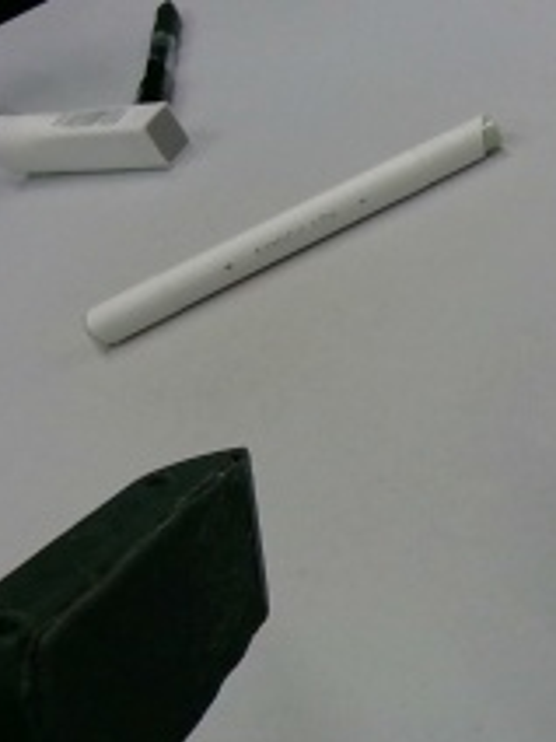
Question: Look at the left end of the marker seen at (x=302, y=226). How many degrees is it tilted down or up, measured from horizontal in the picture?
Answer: Down by 27 degrees.

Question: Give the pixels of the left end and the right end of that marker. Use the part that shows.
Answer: (x=90, y=333) and (x=497, y=128)

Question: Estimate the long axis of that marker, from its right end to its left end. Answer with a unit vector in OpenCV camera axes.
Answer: [-0.86, 0.49, 0.15]

